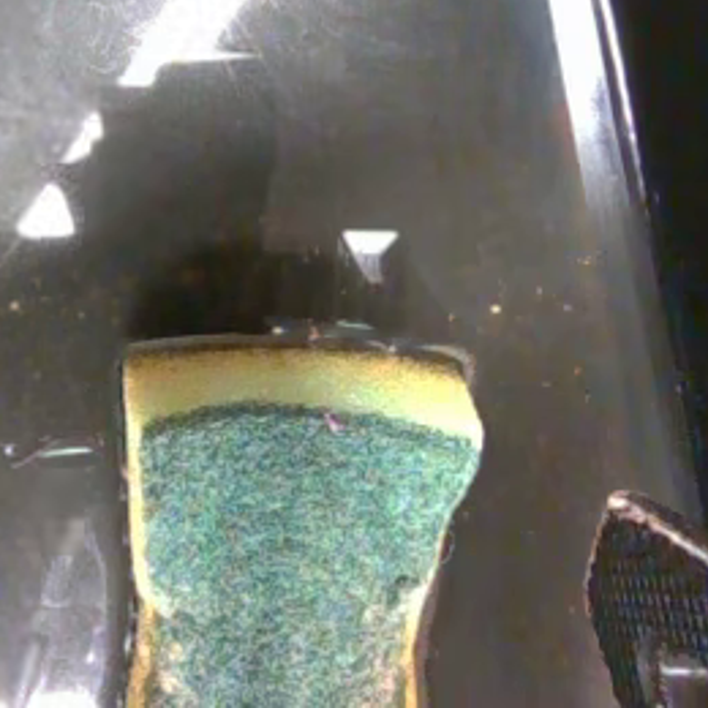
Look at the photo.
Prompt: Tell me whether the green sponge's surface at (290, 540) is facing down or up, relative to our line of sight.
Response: down

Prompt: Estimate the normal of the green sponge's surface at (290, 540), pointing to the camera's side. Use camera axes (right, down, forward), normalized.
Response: x=0.17, y=0.26, z=-0.95

